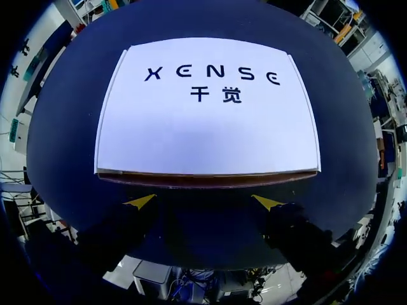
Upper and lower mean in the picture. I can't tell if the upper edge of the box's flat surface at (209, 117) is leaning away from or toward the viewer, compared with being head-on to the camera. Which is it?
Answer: Away.
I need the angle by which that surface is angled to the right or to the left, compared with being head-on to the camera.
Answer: 3° right.
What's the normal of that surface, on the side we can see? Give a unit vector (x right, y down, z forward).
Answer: x=0.00, y=-0.13, z=-0.99
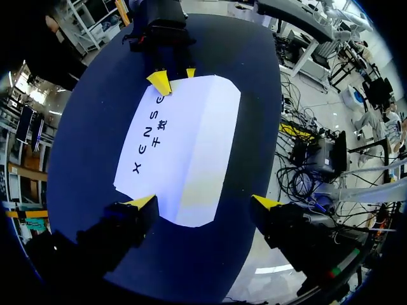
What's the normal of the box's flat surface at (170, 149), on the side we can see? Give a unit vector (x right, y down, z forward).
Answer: x=-0.38, y=-0.25, z=-0.89
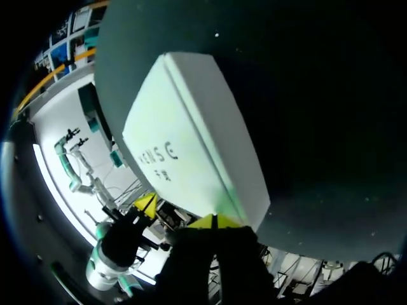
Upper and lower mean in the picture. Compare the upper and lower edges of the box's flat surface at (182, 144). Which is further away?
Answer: Lower.
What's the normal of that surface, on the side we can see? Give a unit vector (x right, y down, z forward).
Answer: x=-0.63, y=0.49, z=-0.60
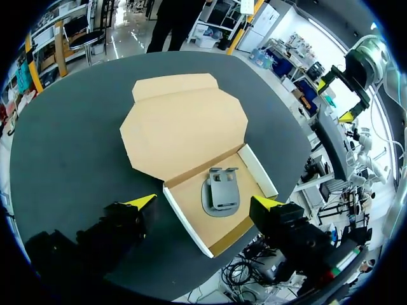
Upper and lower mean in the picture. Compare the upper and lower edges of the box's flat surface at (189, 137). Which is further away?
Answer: Upper.
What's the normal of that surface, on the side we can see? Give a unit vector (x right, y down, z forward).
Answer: x=0.46, y=-0.22, z=-0.86
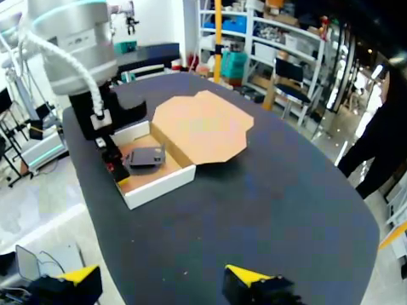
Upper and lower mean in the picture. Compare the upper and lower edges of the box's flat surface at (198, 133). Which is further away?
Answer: Upper.
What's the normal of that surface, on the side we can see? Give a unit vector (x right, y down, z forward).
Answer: x=-0.03, y=-0.66, z=-0.75
